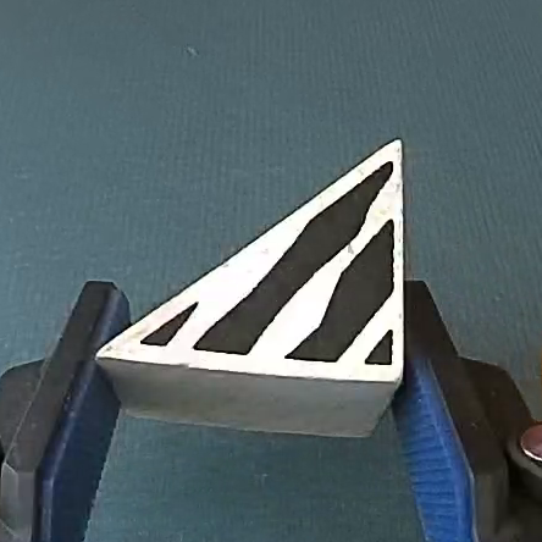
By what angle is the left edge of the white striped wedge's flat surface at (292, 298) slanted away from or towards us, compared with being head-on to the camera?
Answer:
2 deg towards us.
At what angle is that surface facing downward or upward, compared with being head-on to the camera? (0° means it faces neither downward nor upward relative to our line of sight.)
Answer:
28 deg upward.
